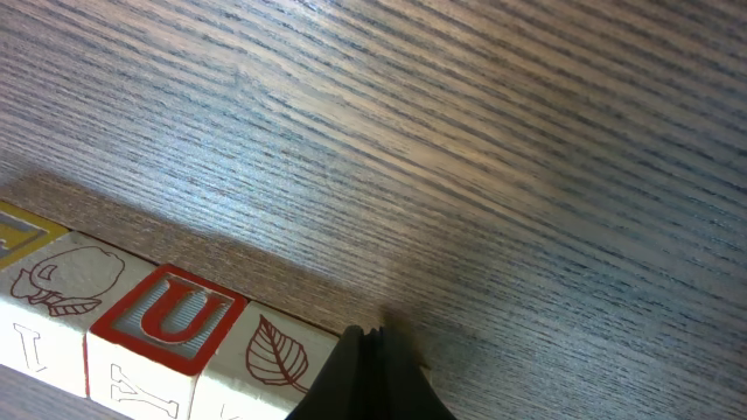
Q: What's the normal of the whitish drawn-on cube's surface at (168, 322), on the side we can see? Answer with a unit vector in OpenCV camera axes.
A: (0.34, -0.82, -0.46)
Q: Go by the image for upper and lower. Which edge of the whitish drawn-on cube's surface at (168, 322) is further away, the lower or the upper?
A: the upper edge
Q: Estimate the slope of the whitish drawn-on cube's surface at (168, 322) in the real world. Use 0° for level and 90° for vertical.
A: 89 deg
